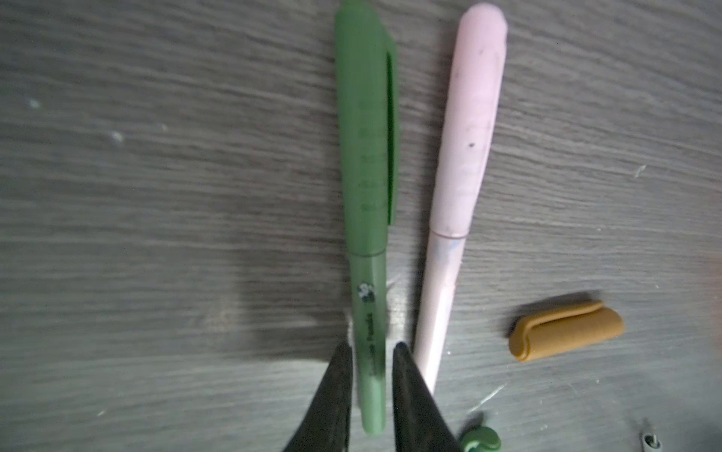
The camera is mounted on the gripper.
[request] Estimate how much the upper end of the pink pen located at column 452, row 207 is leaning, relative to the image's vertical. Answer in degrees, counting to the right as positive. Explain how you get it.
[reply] Ends: upper column 487, row 3; lower column 422, row 389
Result: 10
